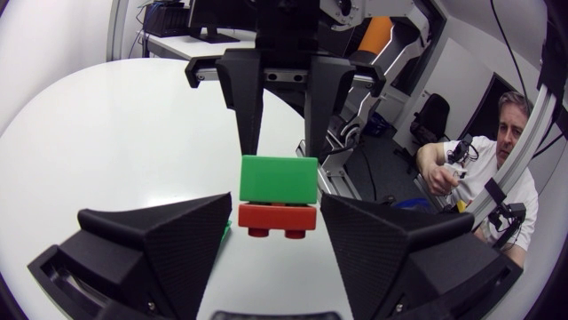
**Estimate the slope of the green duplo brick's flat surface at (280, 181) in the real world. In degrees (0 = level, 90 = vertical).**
46 deg

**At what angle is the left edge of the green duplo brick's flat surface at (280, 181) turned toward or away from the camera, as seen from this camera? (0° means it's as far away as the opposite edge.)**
Away from the camera by 1 deg

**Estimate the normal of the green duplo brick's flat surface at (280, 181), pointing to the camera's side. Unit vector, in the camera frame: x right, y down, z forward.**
(0.00, -0.11, -0.99)

